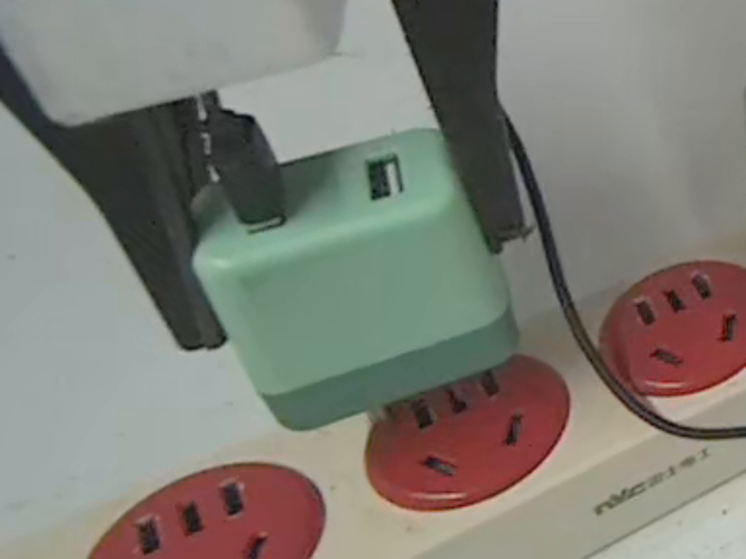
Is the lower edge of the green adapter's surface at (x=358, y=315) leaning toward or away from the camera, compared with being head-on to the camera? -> away
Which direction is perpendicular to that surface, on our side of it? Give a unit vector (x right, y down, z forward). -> (-0.01, 0.64, -0.77)
